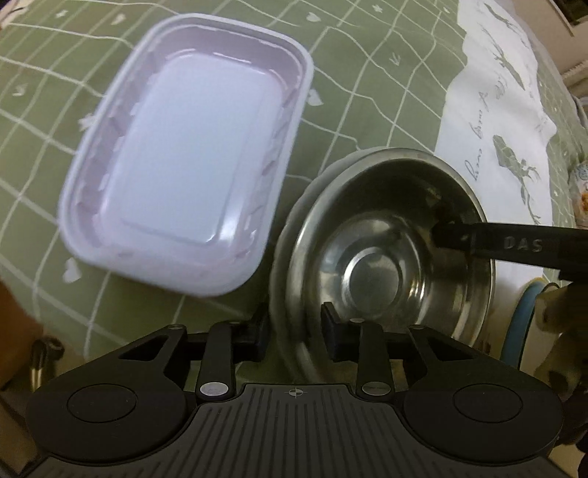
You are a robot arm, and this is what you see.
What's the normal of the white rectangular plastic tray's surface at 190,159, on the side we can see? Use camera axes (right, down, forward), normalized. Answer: x=0.29, y=-0.06, z=-0.96
